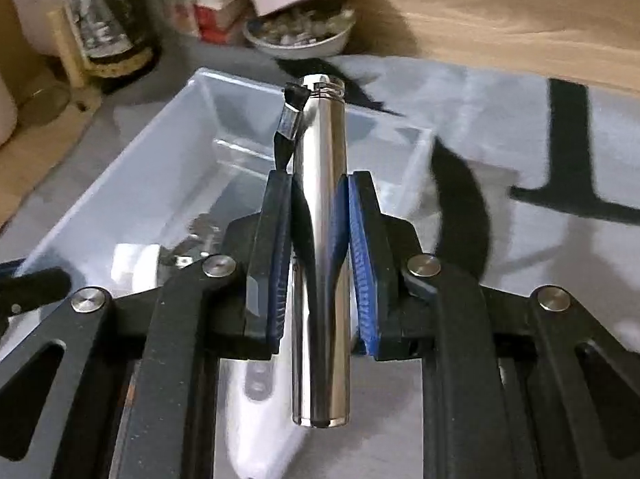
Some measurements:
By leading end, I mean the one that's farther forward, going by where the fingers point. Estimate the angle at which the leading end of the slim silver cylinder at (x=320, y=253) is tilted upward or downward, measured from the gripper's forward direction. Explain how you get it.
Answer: Ends: upper (x=319, y=75); lower (x=321, y=427)
Axis, lower to upper (right, down, forward): (0.00, -0.98, 0.22)
Fingers: (-0.01, -0.59, 0.81)
Result: Up by 41°
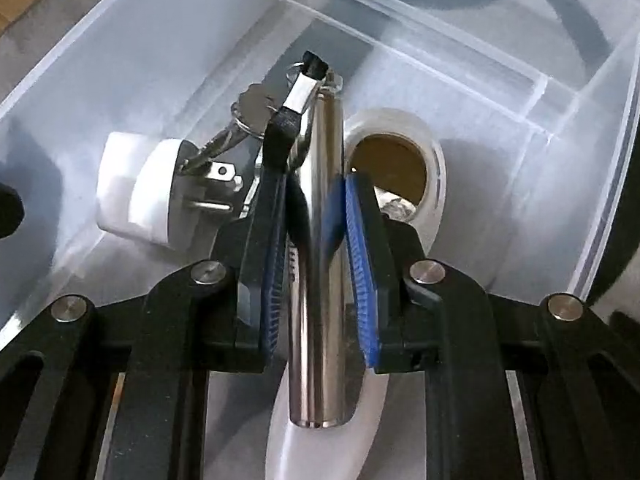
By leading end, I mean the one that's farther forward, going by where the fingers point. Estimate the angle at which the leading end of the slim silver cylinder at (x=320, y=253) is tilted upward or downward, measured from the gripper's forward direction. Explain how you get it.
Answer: Ends: upper (x=324, y=75); lower (x=313, y=427)
Axis, lower to upper (right, down, forward): (0.03, -1.00, -0.02)
Fingers: (-0.02, -0.58, 0.81)
Result: Up by 56°
